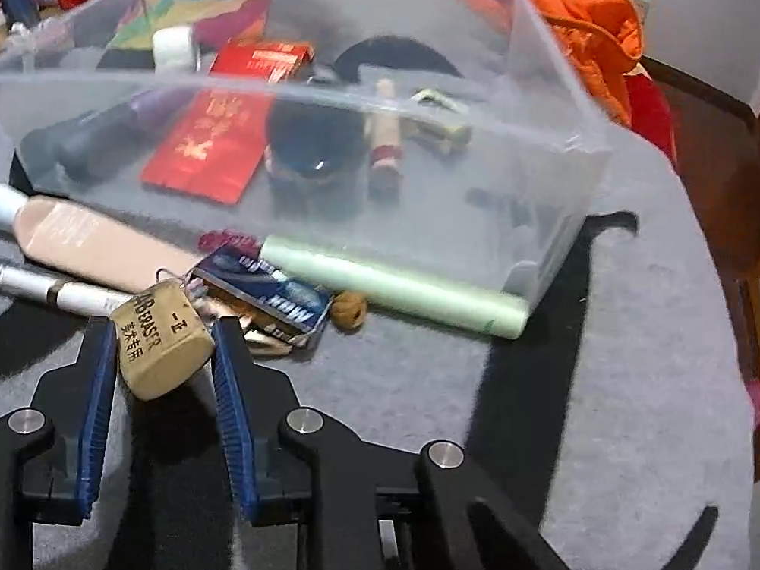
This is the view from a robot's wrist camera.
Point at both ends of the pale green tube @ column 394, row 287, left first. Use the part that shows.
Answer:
column 260, row 249 and column 525, row 325
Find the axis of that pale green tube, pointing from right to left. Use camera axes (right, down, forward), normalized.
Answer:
x=-0.96, y=-0.28, z=-0.01
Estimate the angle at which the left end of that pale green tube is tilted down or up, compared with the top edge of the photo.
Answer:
Up by 16°
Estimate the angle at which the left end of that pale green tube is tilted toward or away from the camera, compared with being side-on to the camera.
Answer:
Toward the camera by 3°
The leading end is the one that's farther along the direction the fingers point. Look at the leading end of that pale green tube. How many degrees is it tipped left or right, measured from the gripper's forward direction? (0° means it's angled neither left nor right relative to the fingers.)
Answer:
Left by 59°
